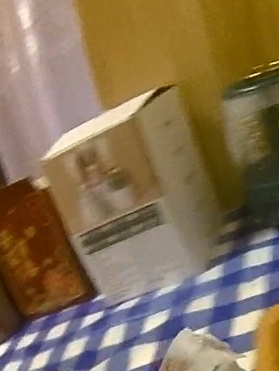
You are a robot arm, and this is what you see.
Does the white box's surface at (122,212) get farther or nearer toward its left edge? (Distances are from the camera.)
Farther
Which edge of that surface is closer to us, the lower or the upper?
The upper edge
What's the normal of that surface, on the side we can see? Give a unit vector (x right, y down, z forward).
x=-0.35, y=0.35, z=-0.87
